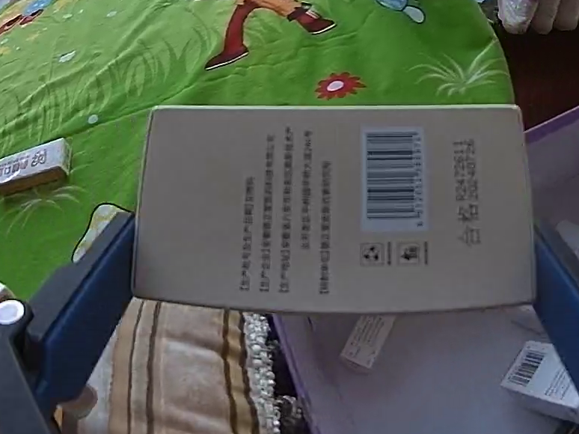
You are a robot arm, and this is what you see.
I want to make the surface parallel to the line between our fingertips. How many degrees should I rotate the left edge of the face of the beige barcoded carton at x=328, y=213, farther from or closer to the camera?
turn it closer to the camera by 4°
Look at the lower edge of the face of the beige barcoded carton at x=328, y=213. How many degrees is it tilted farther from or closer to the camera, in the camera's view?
closer by 9°
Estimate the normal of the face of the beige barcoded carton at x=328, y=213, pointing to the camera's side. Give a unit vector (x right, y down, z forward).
(-0.16, -0.14, -0.98)
